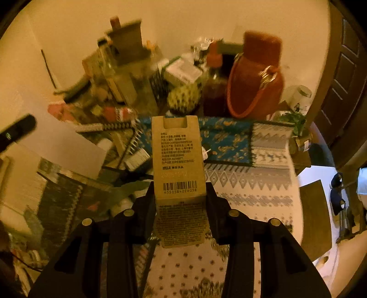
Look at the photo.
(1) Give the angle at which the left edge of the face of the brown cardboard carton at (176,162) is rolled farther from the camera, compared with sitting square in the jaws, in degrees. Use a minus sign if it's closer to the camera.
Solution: -2
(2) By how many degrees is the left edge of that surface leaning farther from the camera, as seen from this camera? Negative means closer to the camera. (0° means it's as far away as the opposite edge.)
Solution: -1
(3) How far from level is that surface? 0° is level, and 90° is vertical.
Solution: 25 degrees
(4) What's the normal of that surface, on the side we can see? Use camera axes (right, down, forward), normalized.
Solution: x=0.07, y=-0.25, z=-0.97
